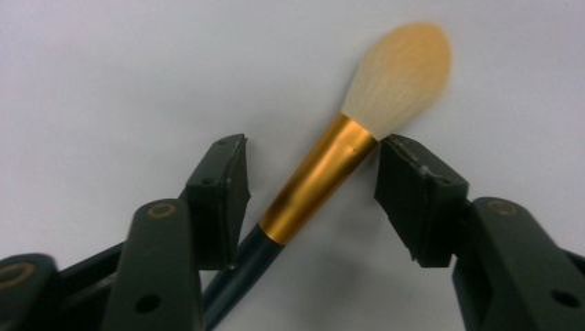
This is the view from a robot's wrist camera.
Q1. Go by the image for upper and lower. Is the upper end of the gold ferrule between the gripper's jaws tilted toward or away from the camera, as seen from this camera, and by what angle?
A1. toward the camera by 10 degrees

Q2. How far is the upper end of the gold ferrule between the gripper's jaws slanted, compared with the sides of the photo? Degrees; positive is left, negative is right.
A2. -38

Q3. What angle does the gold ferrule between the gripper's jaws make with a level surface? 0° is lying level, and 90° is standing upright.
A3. 2 degrees

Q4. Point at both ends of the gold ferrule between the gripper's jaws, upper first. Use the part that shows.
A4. 359,124 and 270,237

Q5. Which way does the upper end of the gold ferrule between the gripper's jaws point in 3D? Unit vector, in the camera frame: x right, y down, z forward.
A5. [0.60, -0.78, -0.16]

